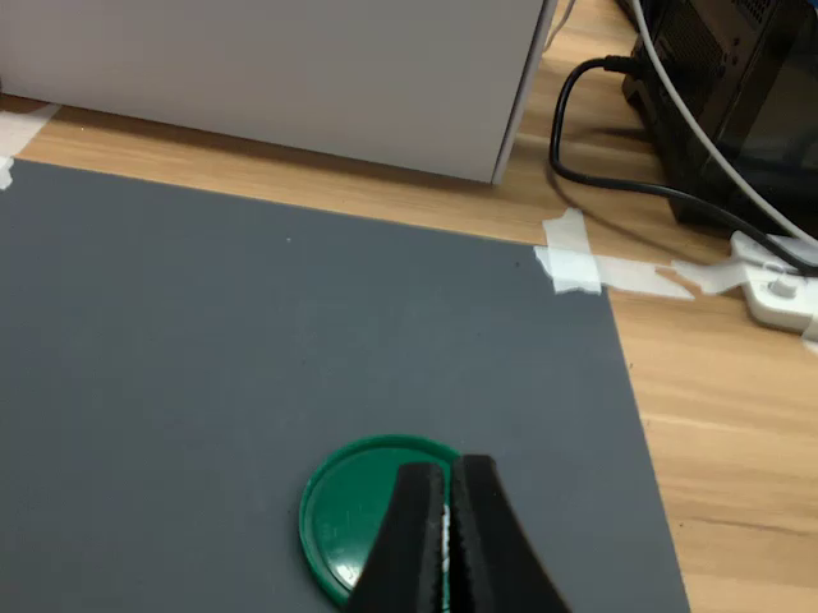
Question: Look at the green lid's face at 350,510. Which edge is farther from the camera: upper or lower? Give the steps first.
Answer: Normal (right, down, forward): x=0.15, y=-0.75, z=-0.65
Result: upper

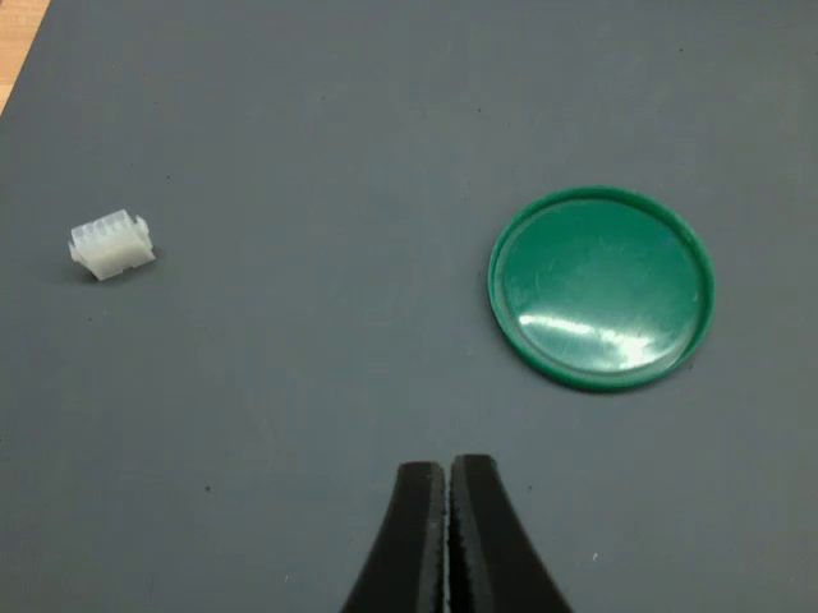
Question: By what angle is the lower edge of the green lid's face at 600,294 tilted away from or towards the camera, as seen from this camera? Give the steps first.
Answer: Normal (right, down, forward): x=-0.11, y=-0.44, z=-0.89
Result: towards by 27 degrees

